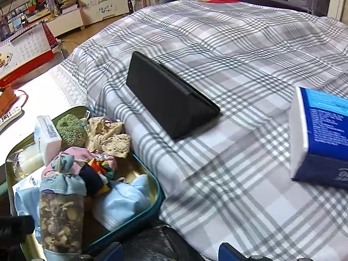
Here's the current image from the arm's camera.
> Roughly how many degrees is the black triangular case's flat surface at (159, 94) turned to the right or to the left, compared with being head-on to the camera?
left by 59°
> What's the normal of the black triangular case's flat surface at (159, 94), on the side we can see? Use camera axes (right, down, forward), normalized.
[-0.82, 0.09, -0.56]
